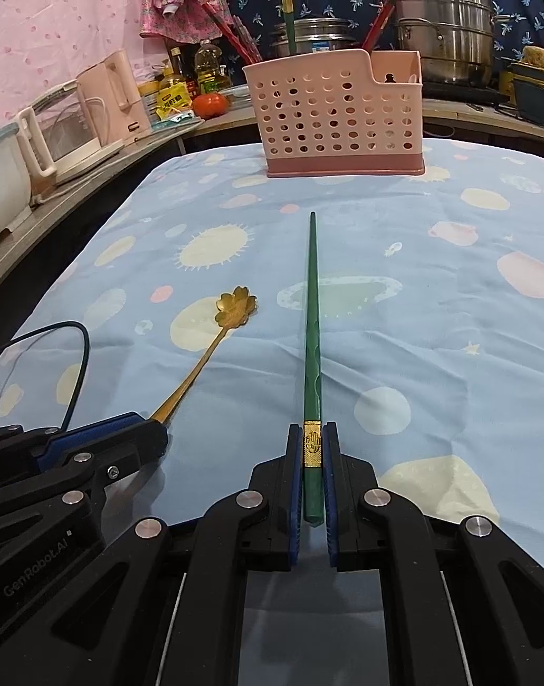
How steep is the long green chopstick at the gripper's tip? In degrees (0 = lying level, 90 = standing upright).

4 degrees

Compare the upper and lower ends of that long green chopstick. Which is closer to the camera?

the lower end

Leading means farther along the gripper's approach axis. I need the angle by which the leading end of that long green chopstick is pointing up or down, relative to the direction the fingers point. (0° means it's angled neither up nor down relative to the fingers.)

up by 32 degrees

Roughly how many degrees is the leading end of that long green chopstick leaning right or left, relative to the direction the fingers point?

0 degrees

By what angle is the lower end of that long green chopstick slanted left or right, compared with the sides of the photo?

0 degrees

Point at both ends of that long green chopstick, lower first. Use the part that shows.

[313, 526] and [312, 212]

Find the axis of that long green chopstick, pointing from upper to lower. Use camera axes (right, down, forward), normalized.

(-0.09, 0.71, -0.70)

